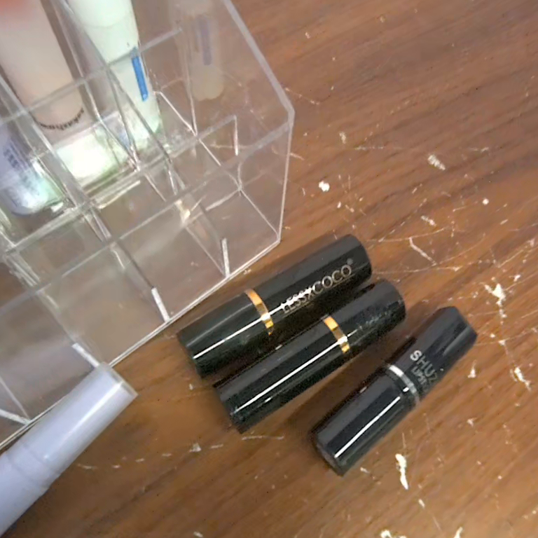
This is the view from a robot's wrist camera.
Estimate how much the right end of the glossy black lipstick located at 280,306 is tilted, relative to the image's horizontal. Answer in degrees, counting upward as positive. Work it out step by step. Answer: Ends: right 367,254; left 190,360
Result: 31
